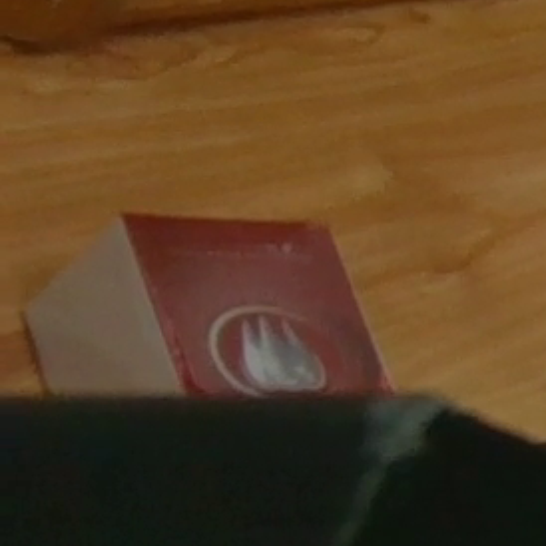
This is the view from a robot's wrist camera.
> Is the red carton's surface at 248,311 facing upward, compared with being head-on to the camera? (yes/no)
Yes.
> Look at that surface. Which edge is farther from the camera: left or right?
The right edge.
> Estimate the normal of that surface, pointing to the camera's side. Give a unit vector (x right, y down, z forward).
(0.50, -0.58, -0.64)
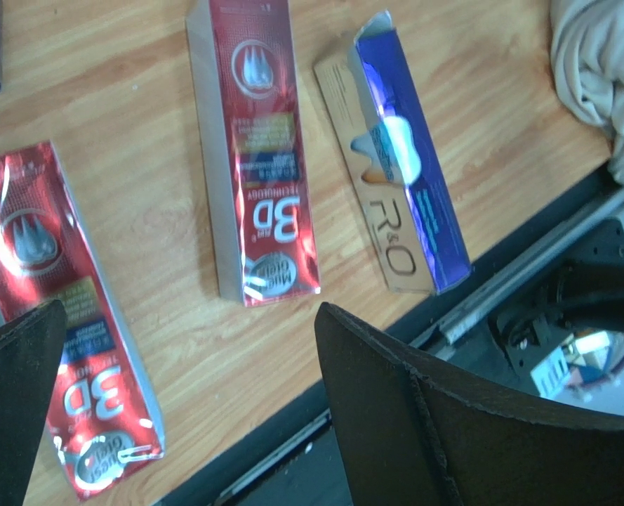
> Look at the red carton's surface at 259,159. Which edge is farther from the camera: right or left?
The right edge.
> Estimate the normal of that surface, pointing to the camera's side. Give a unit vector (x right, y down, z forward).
(0.57, 0.02, -0.82)
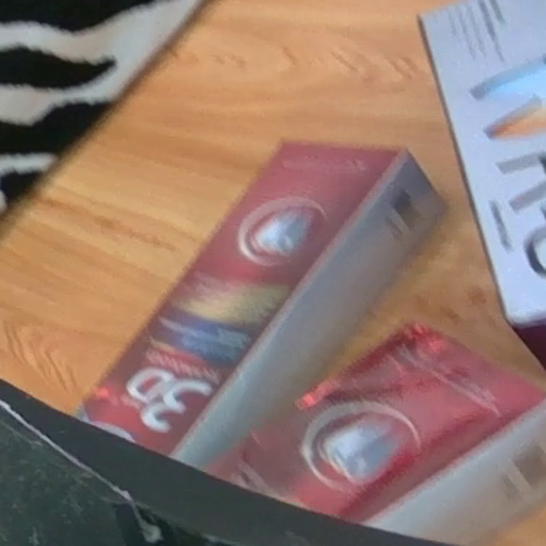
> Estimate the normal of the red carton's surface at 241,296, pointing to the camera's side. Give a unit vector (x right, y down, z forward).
(-0.39, -0.59, -0.71)
